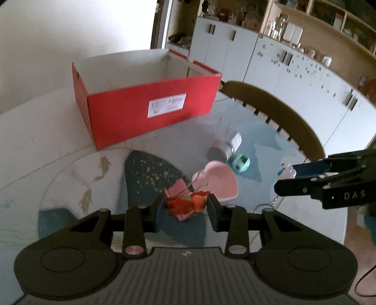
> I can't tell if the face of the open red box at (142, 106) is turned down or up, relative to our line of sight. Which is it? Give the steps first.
Normal (right, down, forward): x=0.60, y=0.68, z=-0.42
Result: down
